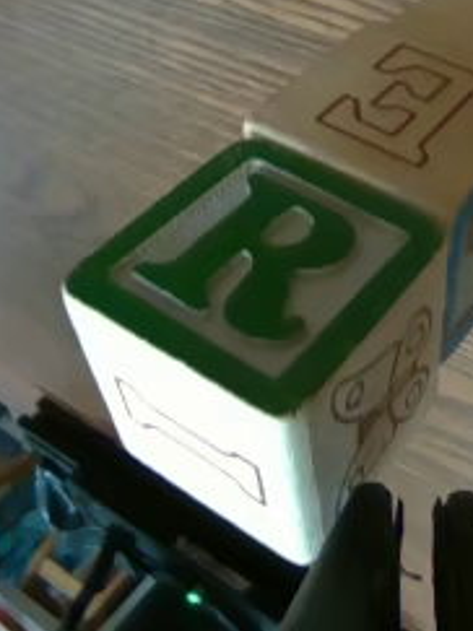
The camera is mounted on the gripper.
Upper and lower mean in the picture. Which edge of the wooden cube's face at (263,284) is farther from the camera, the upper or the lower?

the upper edge

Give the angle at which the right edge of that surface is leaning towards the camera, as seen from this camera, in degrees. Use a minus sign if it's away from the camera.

8

